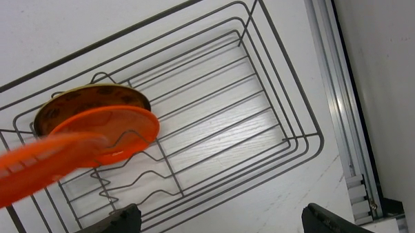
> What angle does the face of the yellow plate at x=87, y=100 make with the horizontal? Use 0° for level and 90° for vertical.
62°
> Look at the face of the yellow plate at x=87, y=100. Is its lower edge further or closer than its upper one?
Further
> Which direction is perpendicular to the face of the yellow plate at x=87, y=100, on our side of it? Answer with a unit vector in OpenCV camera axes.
(0.32, 0.74, -0.59)
